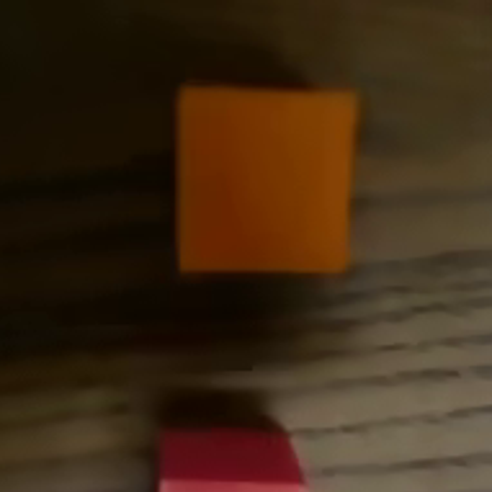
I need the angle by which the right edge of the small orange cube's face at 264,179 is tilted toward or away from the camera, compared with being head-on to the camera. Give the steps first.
Normal (right, down, forward): x=0.10, y=0.17, z=-0.98
Result: 7° away.
